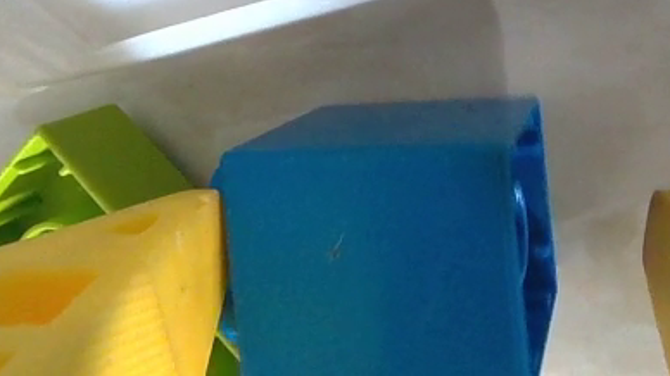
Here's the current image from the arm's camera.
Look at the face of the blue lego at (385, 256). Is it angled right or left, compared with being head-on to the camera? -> Left
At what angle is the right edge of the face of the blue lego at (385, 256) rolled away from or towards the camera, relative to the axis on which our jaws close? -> Towards by 15 degrees
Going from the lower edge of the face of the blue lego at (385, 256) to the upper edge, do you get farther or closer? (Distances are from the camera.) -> Closer
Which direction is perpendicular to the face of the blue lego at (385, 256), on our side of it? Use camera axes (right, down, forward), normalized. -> [-0.38, 0.32, -0.87]
